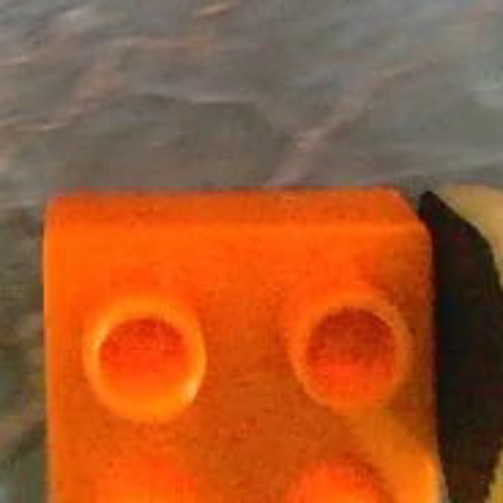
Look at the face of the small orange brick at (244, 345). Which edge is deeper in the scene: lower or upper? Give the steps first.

Normal (right, down, forward): [0.08, 0.27, -0.96]
Result: Lower.

